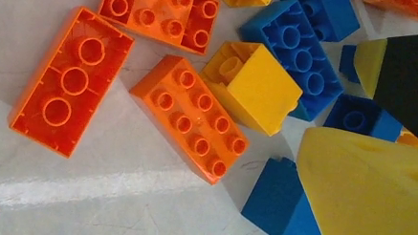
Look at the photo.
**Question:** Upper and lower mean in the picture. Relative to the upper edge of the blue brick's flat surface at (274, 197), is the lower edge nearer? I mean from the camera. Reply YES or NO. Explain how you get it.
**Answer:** Normal (right, down, forward): [-0.67, -0.48, -0.57]
Result: YES

